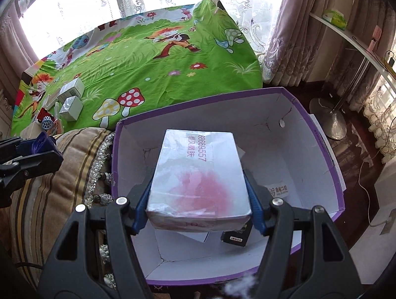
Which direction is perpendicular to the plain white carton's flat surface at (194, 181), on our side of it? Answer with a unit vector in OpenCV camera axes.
[0.05, -0.68, -0.73]
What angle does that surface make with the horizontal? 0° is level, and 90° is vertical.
18°
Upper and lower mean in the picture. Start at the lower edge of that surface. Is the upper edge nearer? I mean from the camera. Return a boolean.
false
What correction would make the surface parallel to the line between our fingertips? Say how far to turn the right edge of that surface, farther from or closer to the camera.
turn it closer to the camera by 4°
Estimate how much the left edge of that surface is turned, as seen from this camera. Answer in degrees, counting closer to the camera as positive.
2
